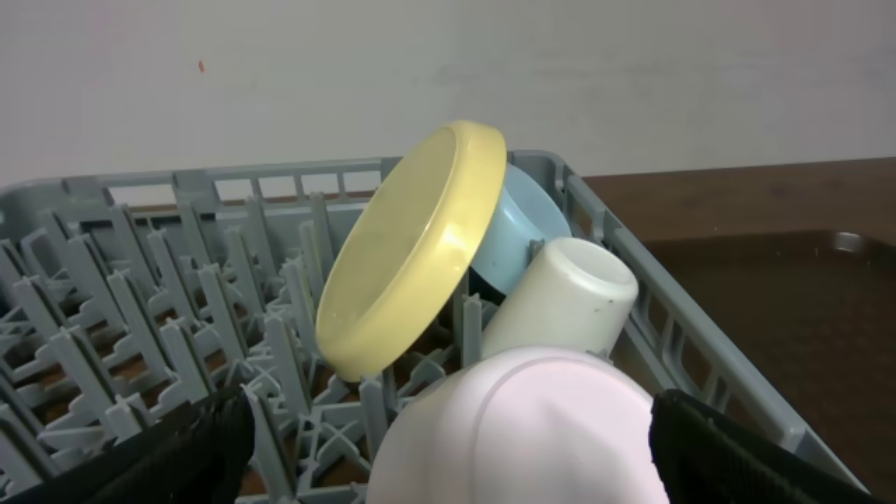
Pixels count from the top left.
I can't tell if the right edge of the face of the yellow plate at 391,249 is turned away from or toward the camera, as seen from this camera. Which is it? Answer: toward
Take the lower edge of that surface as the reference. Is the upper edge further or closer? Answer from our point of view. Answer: further
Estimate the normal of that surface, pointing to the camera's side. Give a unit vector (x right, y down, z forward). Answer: [-0.77, -0.49, -0.41]
